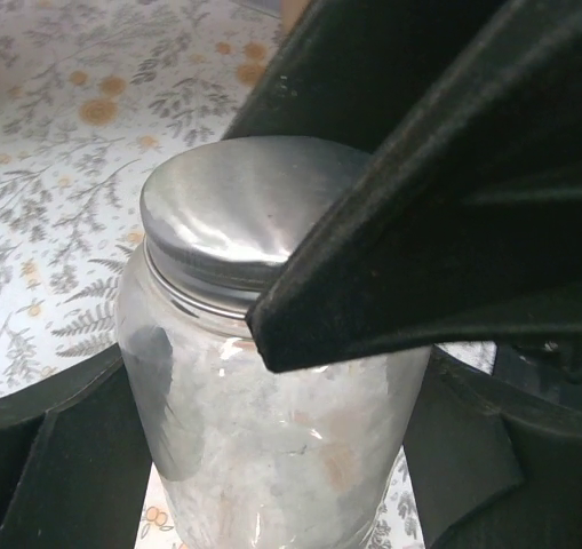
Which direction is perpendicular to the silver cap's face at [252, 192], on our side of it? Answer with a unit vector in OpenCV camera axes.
(0.07, -0.78, -0.62)
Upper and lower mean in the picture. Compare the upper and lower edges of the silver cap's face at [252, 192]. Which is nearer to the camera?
Lower
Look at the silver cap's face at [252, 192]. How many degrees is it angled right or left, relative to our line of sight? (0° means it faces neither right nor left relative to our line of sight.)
Right by 3 degrees
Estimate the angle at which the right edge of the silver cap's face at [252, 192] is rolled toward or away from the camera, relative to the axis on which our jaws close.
Away by 4 degrees
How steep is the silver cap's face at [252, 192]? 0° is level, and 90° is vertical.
26 degrees
